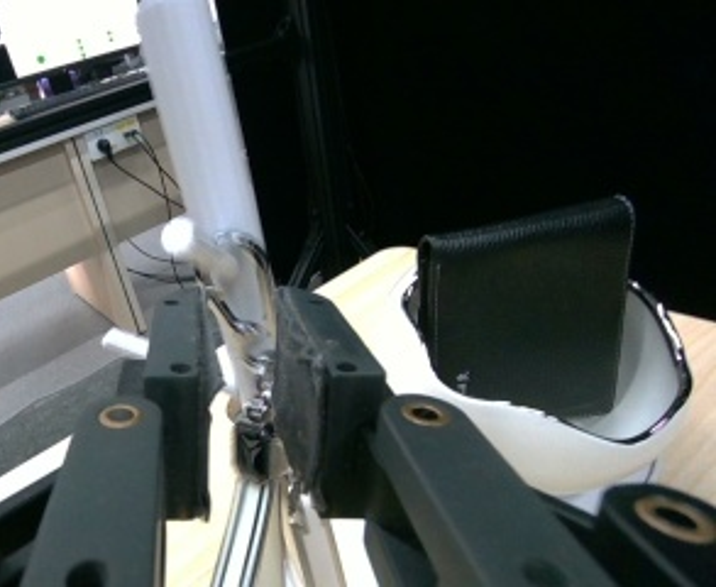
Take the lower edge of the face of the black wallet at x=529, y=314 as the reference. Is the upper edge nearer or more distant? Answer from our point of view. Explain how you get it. Normal (right, down, forward): x=0.38, y=0.33, z=-0.87
Result: nearer
